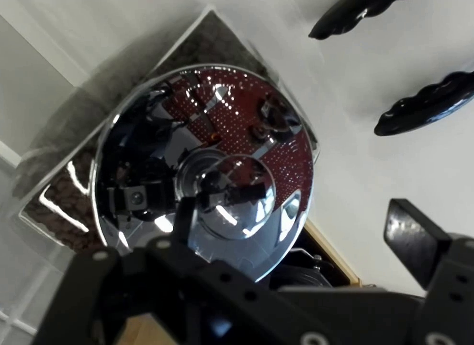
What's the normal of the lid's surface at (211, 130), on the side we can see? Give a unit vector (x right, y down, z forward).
[0.39, 0.19, -0.90]
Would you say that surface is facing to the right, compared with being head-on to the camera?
yep
